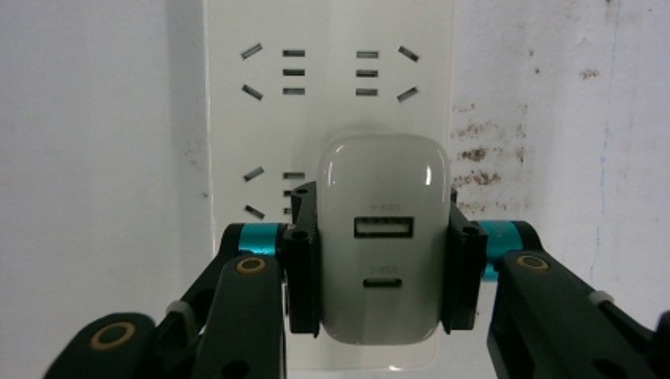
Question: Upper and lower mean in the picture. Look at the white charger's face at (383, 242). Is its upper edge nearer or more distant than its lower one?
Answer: nearer

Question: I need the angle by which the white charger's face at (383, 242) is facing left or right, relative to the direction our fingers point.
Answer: left by 1°

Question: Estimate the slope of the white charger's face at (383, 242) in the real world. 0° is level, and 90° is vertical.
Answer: 3°

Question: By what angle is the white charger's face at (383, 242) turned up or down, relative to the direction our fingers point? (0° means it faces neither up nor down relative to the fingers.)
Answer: up by 9°

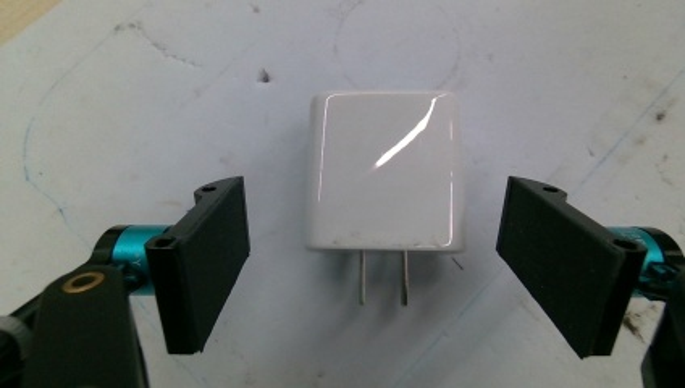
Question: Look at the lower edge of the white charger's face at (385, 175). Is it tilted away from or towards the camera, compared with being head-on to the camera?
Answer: towards the camera

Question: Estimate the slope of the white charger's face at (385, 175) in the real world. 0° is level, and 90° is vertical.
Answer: 2°

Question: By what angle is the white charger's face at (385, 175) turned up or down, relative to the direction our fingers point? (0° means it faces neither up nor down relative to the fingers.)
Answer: up by 32°

